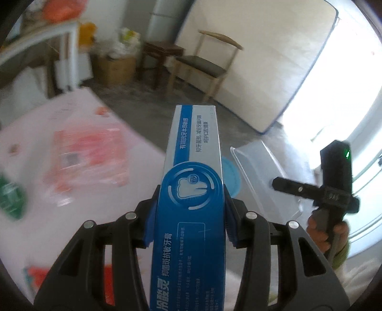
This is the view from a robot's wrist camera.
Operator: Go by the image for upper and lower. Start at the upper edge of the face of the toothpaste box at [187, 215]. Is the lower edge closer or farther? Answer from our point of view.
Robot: Closer.
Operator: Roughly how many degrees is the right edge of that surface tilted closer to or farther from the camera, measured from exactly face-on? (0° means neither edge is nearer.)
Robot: Closer by 1 deg.
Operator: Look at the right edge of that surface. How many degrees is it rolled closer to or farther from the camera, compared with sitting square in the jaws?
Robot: 0 deg.
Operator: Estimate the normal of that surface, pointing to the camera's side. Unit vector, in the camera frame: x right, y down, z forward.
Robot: (0.00, -0.61, -0.79)
